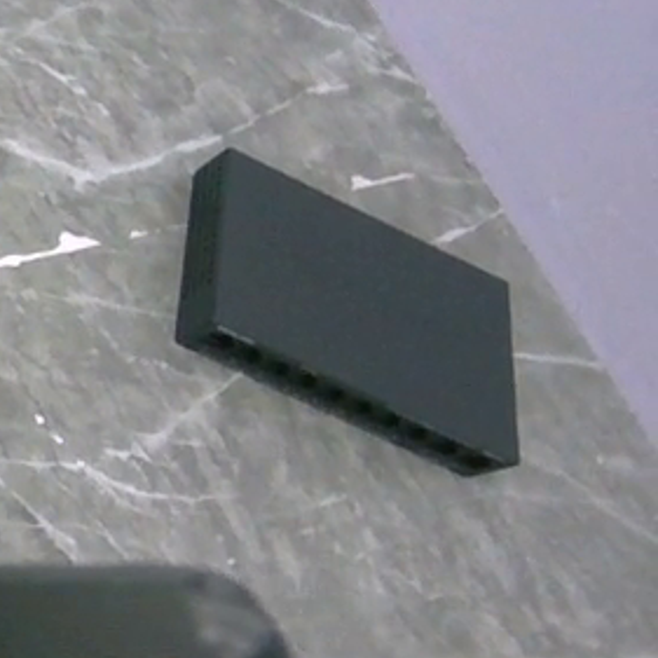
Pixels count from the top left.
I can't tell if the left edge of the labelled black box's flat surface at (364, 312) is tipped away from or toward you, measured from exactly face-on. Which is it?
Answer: Toward me.
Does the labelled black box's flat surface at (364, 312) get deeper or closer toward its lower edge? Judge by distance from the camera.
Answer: Closer.
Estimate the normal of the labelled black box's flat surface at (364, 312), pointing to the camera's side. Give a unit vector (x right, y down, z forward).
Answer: x=0.69, y=-0.37, z=-0.62
